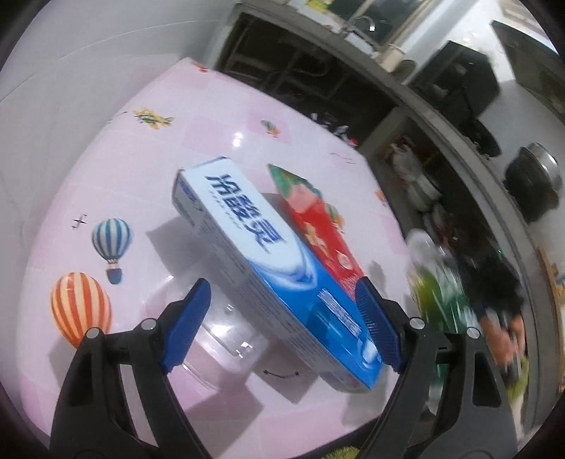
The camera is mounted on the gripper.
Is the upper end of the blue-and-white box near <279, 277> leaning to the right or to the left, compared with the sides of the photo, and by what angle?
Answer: To the left by 39 degrees
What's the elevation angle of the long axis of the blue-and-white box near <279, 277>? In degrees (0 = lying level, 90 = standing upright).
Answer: 1 degree
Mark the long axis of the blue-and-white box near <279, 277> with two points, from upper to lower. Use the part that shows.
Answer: <191, 161> and <374, 385>
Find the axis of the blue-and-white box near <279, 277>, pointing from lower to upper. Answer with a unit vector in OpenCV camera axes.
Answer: (-0.63, -0.76, 0.15)
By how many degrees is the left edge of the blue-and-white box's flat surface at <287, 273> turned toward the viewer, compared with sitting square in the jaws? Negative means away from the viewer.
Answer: 28
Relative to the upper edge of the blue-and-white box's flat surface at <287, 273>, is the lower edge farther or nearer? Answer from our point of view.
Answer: Nearer
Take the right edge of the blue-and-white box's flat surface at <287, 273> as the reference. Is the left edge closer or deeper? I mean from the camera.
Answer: Closer
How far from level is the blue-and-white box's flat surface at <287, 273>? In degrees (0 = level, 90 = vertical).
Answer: 1 degree
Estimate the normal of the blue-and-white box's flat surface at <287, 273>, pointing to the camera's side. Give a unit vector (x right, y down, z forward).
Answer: (0.48, -0.54, -0.70)
